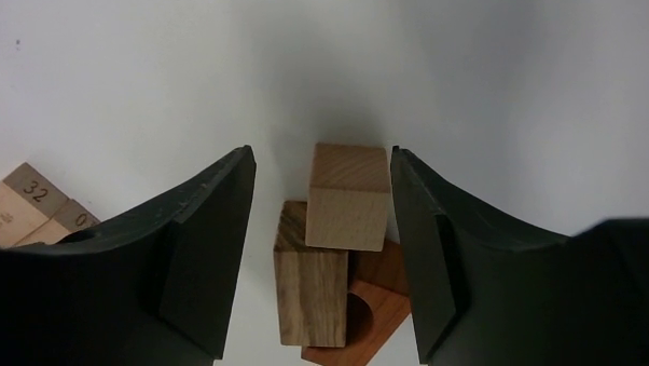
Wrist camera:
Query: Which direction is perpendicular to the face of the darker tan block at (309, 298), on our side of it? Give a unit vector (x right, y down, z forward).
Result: x=-0.04, y=0.59, z=-0.81
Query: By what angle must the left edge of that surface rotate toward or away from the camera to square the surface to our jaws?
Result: turn it toward the camera by 1 degree
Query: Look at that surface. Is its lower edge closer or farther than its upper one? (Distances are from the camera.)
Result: farther
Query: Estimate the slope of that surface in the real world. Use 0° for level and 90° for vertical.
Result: 1 degree
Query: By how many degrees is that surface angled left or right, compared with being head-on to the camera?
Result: left by 5 degrees
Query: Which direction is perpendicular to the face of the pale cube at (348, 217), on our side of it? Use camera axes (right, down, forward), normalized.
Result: x=-0.06, y=0.58, z=-0.81
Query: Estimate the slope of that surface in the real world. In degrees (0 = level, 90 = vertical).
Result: 1 degree
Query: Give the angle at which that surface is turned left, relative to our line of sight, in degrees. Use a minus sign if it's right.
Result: 1
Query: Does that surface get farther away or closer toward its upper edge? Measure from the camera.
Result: closer
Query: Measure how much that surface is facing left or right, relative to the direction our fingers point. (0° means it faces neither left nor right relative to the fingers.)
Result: left by 3 degrees
